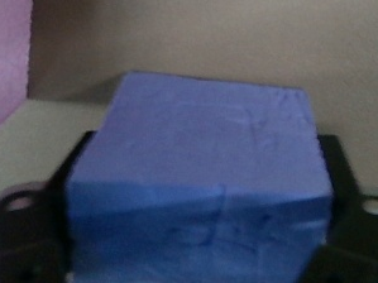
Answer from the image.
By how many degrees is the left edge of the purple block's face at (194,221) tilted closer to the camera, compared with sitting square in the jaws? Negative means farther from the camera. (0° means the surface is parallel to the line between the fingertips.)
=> 1
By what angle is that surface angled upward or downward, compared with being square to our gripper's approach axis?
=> 8° downward
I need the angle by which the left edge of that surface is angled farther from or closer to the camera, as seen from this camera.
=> 5° farther from the camera
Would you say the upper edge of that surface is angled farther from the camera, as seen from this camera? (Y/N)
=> N
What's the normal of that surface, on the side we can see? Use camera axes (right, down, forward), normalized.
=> [-0.08, 0.51, -0.86]
